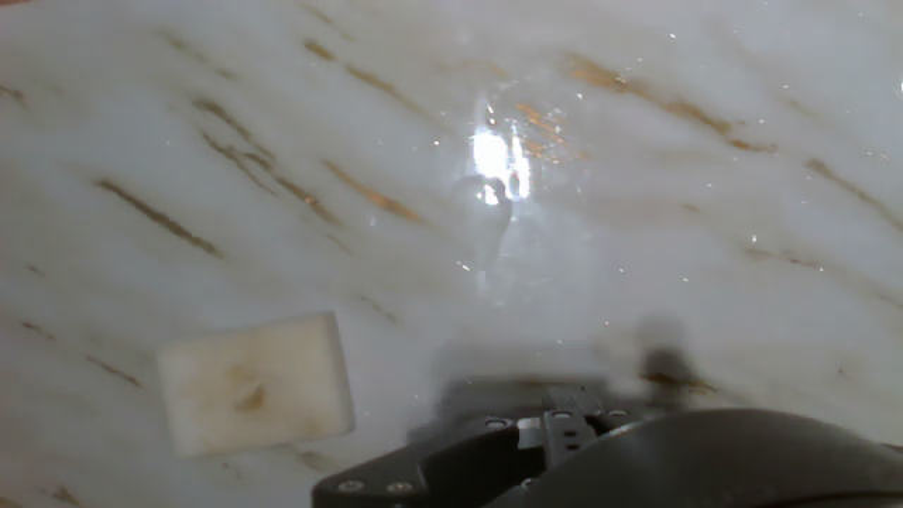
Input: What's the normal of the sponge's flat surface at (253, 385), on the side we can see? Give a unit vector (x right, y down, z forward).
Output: x=-0.04, y=-0.02, z=-1.00
